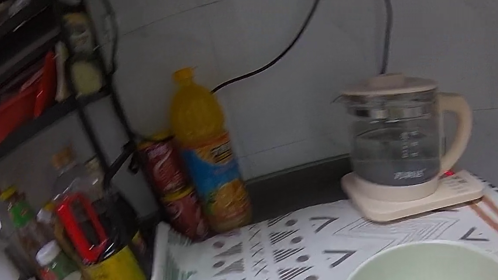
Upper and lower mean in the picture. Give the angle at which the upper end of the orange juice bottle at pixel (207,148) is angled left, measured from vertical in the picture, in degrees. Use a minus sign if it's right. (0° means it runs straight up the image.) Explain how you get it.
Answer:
Ends: upper (182,68); lower (234,228)
Result: 18
